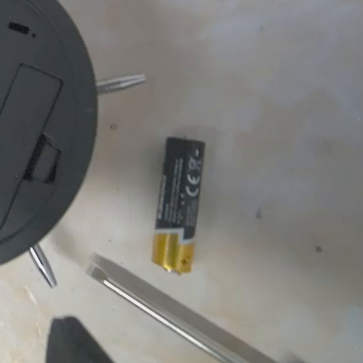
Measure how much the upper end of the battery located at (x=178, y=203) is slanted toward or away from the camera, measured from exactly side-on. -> 5° toward.
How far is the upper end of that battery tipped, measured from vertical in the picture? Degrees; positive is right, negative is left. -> 7
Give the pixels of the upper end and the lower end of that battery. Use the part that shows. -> (x=187, y=138) and (x=169, y=271)
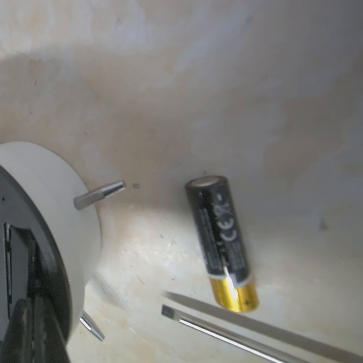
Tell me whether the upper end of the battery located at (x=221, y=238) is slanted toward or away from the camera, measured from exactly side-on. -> Toward.
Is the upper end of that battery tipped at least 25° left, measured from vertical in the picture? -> No.
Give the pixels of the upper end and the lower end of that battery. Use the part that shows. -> (x=205, y=176) and (x=239, y=312)
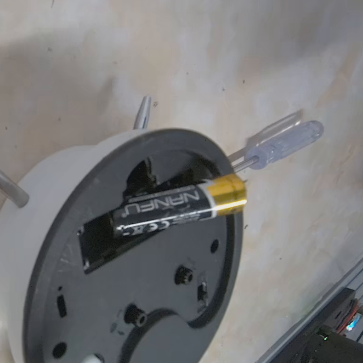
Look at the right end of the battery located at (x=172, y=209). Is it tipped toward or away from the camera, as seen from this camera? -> Away.
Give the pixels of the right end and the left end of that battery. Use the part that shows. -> (x=246, y=190) and (x=111, y=224)
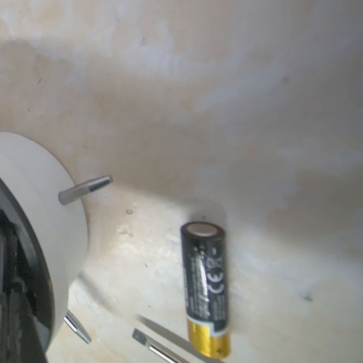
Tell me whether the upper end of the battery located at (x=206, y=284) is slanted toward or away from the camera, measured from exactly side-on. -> Toward.
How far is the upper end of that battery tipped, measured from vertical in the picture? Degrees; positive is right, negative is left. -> -5
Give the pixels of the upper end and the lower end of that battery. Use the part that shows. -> (x=200, y=222) and (x=212, y=358)
